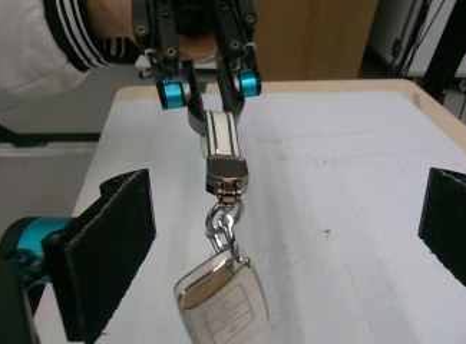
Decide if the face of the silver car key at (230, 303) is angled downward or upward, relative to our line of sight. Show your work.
Normal (right, down, forward): (0.37, 0.31, -0.88)
Result: Down.
